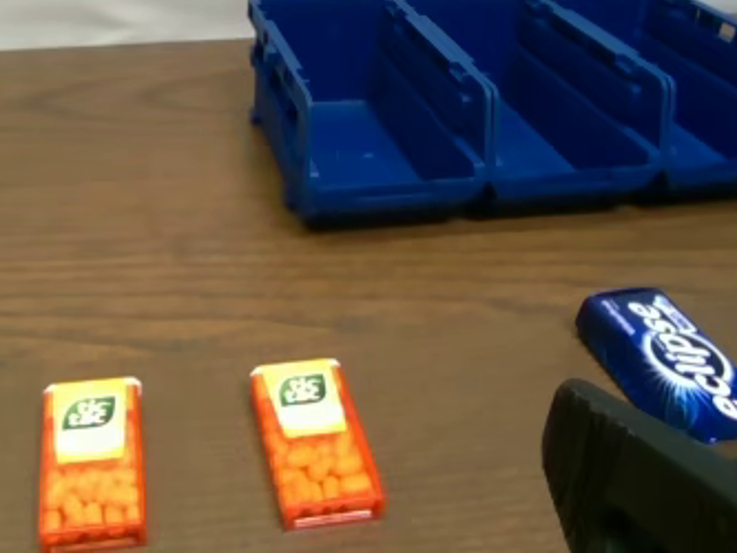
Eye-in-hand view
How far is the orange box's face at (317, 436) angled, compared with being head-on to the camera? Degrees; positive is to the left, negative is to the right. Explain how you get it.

Normal (right, down, forward): [0.14, -0.69, -0.71]
Result: -7

